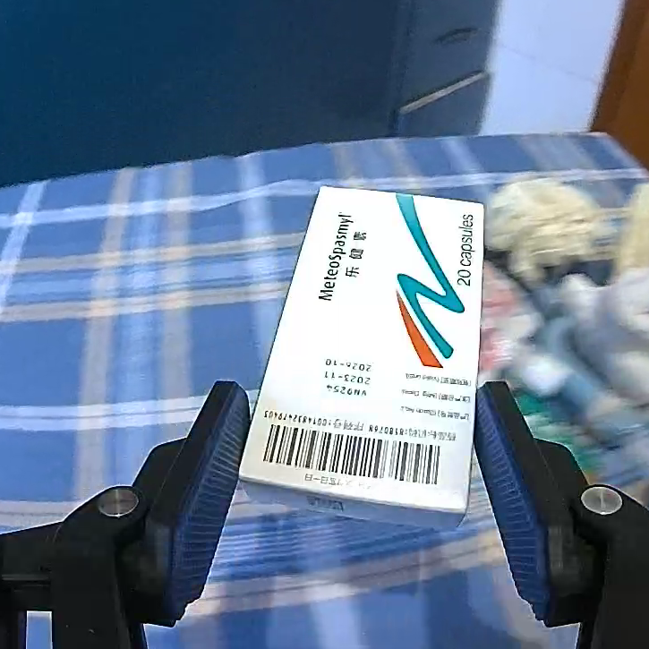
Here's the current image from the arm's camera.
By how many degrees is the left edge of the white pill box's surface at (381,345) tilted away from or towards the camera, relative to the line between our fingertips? 1° away
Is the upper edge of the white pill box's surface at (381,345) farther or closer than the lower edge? farther
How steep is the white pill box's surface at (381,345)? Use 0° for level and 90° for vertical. 11°
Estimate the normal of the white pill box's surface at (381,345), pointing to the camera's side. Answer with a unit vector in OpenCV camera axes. (-0.07, -0.52, -0.85)
